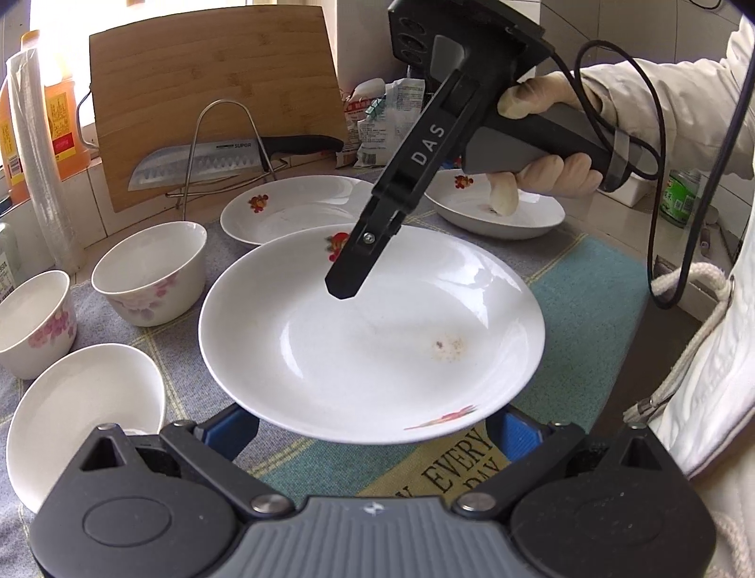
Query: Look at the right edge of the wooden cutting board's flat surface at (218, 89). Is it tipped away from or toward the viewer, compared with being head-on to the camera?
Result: Away from the viewer.
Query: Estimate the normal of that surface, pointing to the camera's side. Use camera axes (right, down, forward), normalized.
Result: x=0.64, y=0.17, z=-0.75
